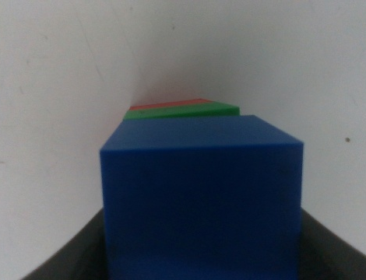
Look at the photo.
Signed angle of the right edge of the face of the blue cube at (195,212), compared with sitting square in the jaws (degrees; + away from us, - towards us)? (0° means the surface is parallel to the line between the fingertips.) 9
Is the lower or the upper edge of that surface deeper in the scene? Lower
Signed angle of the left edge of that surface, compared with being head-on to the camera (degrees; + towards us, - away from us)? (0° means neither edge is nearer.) 10
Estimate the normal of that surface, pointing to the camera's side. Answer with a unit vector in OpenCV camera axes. (0.13, 0.18, -0.98)
